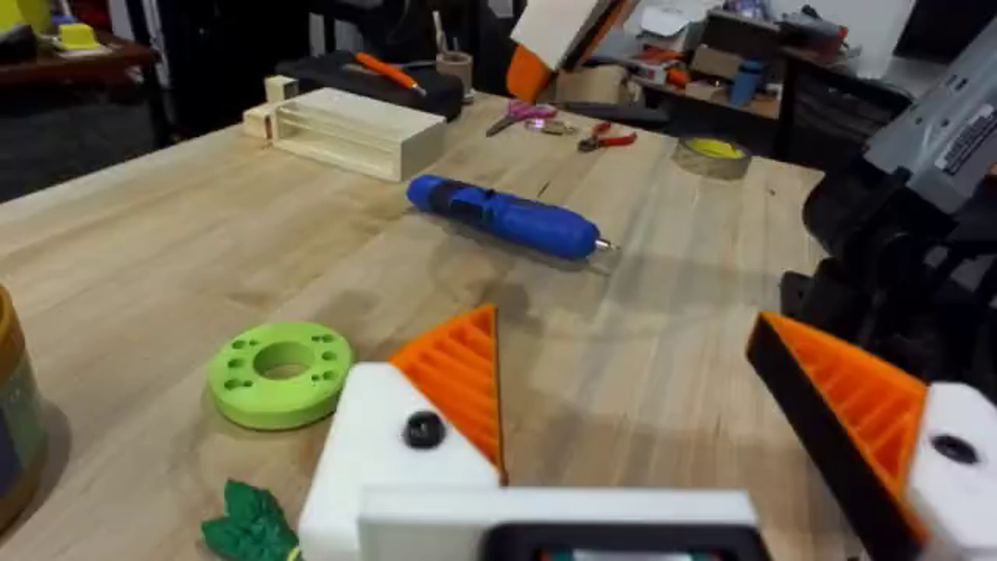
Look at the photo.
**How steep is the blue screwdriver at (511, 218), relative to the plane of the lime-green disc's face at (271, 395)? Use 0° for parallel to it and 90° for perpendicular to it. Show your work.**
Ends: left (409, 184); right (612, 251)
Axis, right to left (right, down, forward): (-0.88, -0.33, 0.34)
Other normal: (0.11, -0.83, -0.55)
Result: 1°

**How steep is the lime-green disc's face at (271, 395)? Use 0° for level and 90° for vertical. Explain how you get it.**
Normal (right, down, forward): (0.11, -0.83, -0.55)
Up: (0.11, -0.83, -0.54)
Result: 0°

